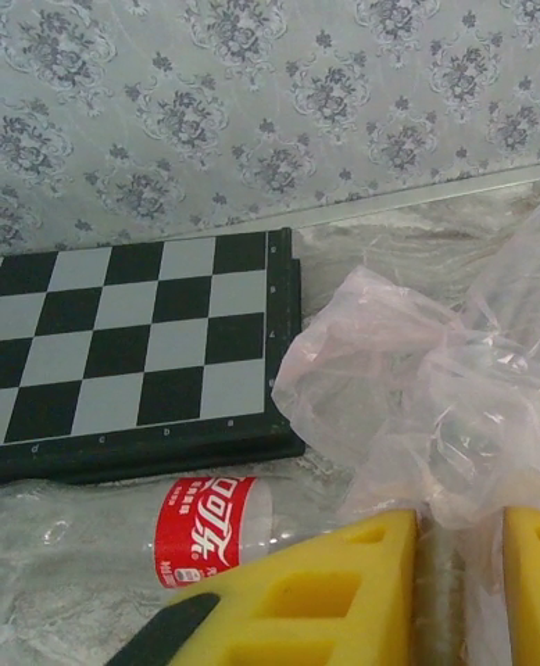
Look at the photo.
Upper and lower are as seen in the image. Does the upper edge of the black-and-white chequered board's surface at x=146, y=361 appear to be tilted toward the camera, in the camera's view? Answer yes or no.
No.

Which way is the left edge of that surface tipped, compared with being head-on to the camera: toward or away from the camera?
Away from the camera.

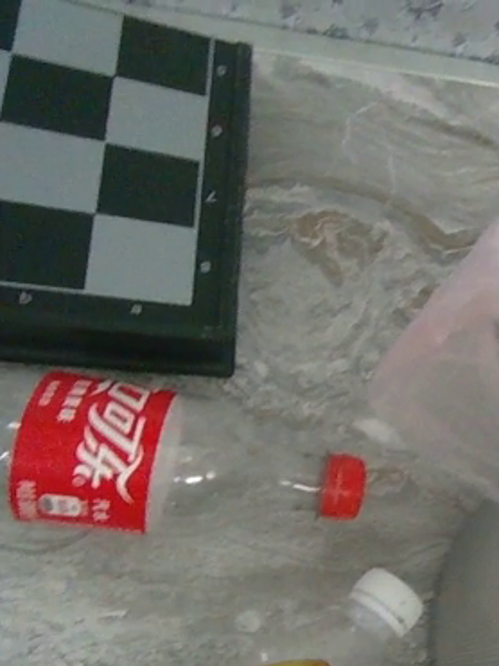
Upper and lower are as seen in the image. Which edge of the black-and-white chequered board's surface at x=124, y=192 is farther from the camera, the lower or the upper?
The upper edge.

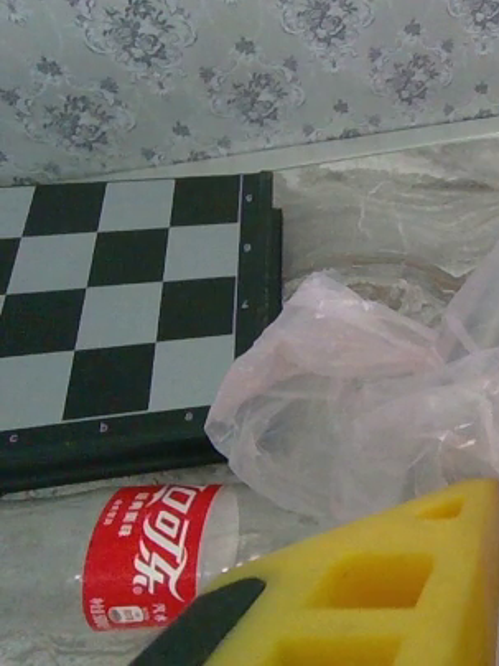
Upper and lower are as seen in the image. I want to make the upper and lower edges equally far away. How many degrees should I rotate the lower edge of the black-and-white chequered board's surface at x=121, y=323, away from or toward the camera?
Turn it away from the camera by 31 degrees.

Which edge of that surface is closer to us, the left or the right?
The right edge.

